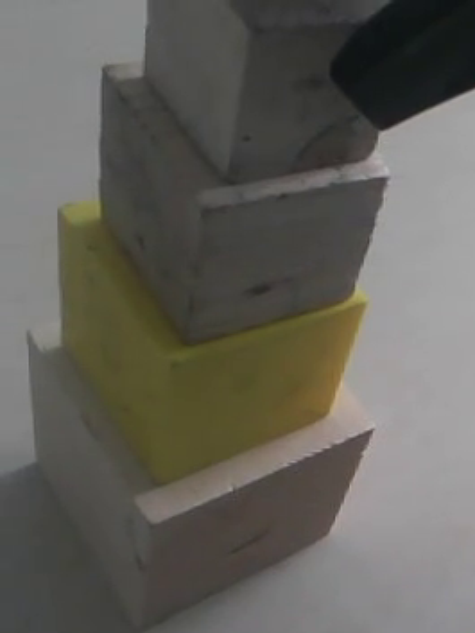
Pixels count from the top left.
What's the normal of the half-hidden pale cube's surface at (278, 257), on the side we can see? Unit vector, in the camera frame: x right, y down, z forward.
[0.45, 0.71, -0.55]
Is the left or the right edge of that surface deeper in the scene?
right
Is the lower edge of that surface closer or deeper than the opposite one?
deeper
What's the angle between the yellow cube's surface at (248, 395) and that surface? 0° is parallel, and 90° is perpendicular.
1 degree
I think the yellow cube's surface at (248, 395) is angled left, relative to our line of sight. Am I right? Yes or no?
no
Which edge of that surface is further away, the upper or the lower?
lower
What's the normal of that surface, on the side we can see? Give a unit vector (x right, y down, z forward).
[0.47, 0.70, -0.54]
